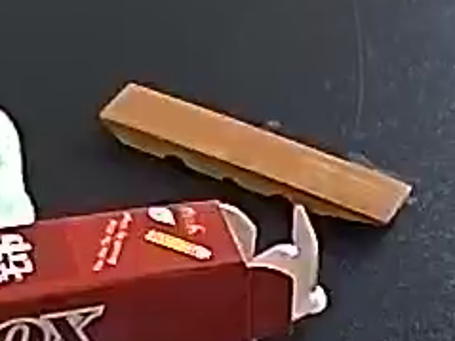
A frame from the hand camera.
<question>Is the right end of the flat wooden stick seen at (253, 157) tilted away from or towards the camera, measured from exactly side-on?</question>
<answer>towards</answer>
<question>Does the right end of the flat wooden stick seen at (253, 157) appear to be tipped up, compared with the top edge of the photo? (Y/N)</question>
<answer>N</answer>
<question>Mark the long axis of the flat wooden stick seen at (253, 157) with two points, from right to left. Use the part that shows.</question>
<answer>(403, 213) and (103, 106)</answer>
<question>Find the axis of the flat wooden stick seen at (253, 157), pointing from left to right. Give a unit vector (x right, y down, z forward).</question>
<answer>(0.89, 0.33, -0.32)</answer>
